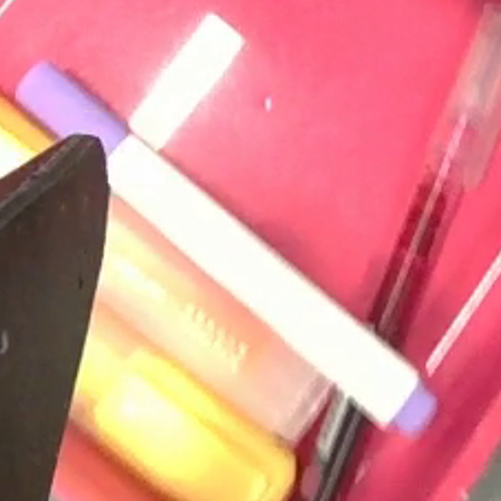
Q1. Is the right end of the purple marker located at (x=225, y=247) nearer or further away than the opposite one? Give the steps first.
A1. Ends: right (x=425, y=425); left (x=29, y=71)
Axis, left to right (right, down, forward): x=0.74, y=0.65, z=-0.18
Result: Nearer.

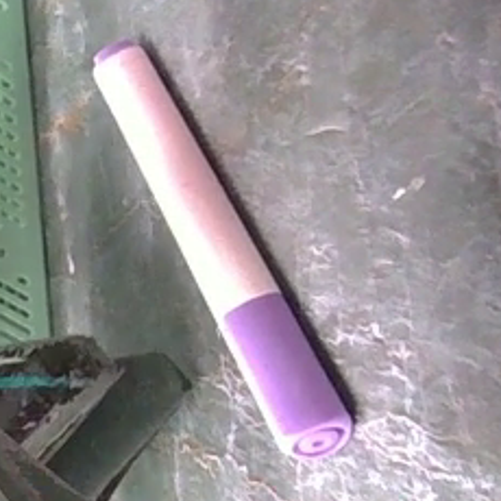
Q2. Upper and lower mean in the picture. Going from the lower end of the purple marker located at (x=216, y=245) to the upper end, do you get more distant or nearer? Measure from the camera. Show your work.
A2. Ends: upper (x=110, y=46); lower (x=326, y=455)
Axis, lower to upper (right, down, forward): x=-0.36, y=-0.69, z=0.62
Result: More distant.

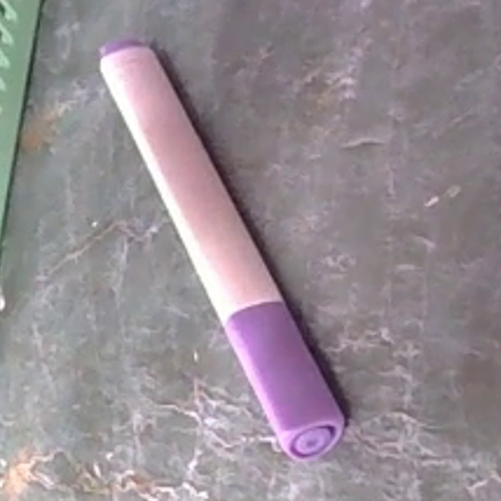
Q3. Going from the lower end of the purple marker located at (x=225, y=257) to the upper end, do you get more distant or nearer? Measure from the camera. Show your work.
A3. Ends: upper (x=117, y=40); lower (x=322, y=453)
Axis, lower to upper (right, down, forward): x=-0.34, y=-0.64, z=0.69
Result: More distant.

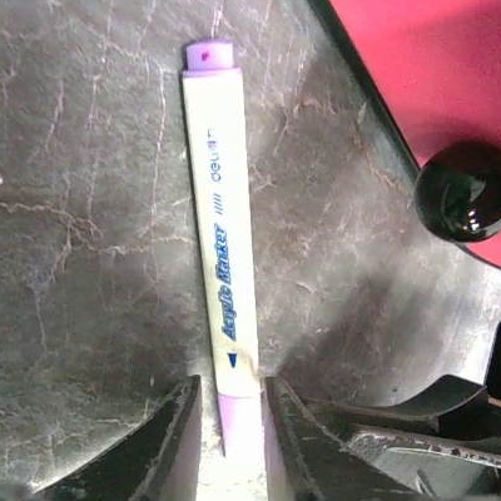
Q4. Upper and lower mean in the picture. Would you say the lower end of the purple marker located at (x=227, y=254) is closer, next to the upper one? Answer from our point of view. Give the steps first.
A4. Ends: lower (x=242, y=457); upper (x=210, y=40)
Axis, upper to lower (right, down, forward): x=0.05, y=0.91, z=0.42
Result: No.

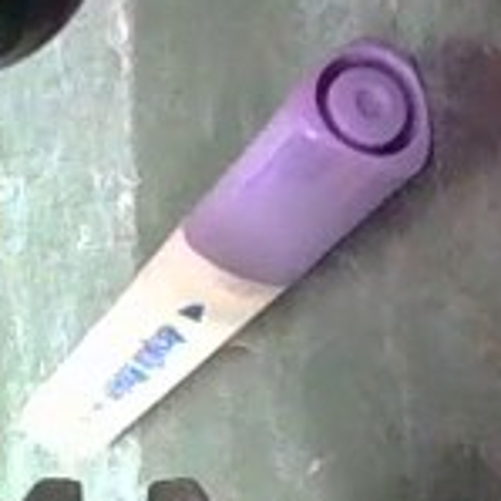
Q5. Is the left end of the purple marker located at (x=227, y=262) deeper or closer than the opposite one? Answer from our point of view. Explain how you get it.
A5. Ends: left (x=41, y=448); right (x=418, y=71)
Axis, right to left (right, down, forward): x=-0.33, y=0.32, z=0.89
Result: Deeper.

